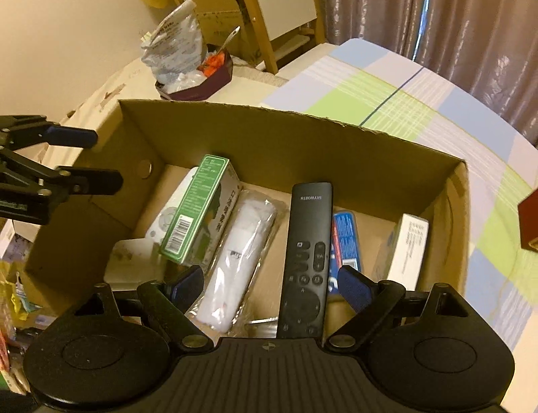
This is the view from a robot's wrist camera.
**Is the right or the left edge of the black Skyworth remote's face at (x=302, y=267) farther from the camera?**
Left

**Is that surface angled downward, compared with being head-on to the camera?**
No

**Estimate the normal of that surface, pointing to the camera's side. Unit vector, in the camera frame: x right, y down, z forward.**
(-0.31, -0.37, -0.87)

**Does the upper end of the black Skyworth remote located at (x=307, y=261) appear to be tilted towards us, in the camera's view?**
No

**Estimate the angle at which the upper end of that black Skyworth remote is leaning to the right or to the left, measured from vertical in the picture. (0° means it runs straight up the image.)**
6° right

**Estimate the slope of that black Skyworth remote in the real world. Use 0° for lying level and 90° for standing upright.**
4°

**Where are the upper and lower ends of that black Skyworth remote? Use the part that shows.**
(x=313, y=180) and (x=297, y=341)

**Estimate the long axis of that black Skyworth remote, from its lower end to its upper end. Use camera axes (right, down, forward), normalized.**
(0.13, -0.93, 0.35)

